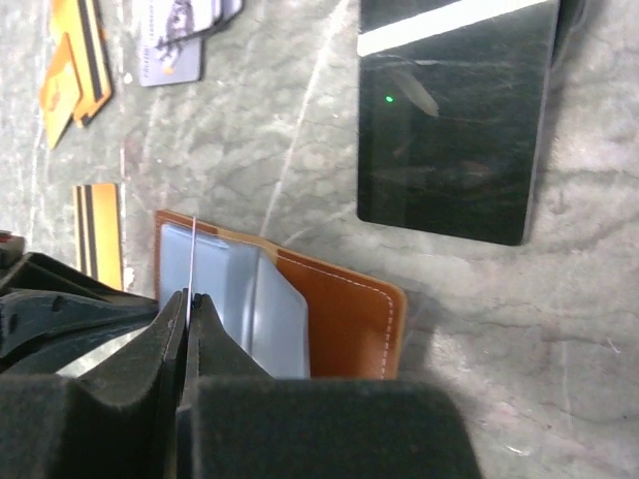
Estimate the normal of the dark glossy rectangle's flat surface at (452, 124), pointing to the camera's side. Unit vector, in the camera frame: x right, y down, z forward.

x=-0.60, y=0.19, z=-0.78

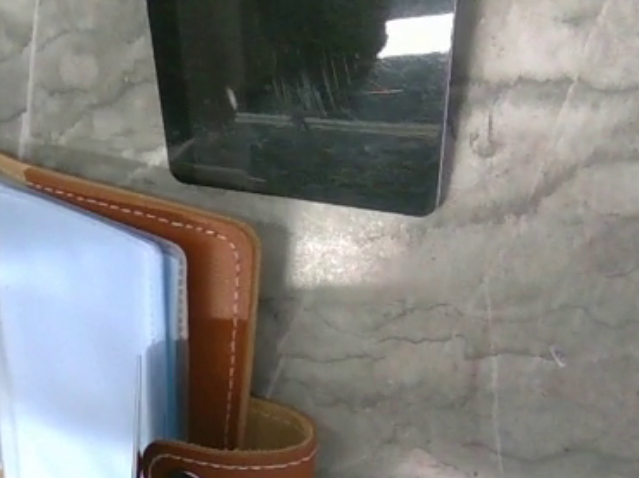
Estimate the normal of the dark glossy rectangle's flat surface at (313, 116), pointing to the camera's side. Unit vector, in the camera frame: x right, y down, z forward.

x=-0.42, y=0.37, z=-0.83

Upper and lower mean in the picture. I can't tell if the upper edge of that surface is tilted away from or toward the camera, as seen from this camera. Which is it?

toward

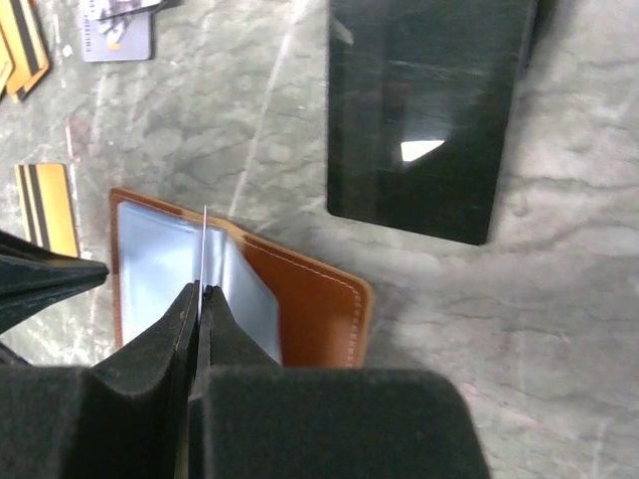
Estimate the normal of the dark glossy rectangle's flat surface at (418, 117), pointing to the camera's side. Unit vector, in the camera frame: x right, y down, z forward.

x=-0.48, y=0.33, z=-0.82

